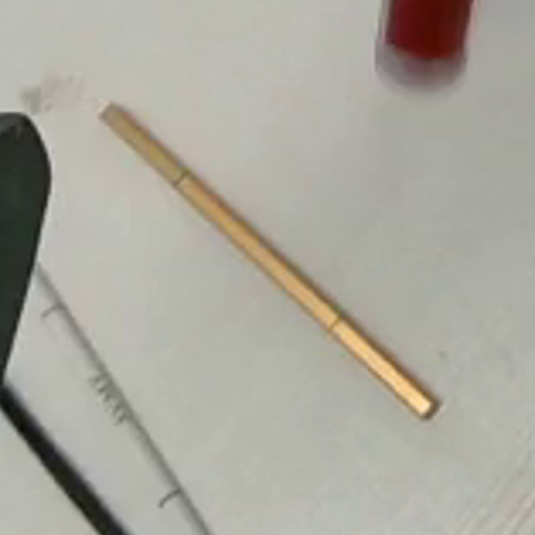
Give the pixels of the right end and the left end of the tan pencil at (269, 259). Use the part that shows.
(433, 410) and (106, 108)
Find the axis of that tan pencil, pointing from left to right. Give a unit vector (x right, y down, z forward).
(0.68, 0.63, -0.38)
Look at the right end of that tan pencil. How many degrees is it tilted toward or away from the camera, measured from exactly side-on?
23 degrees toward the camera
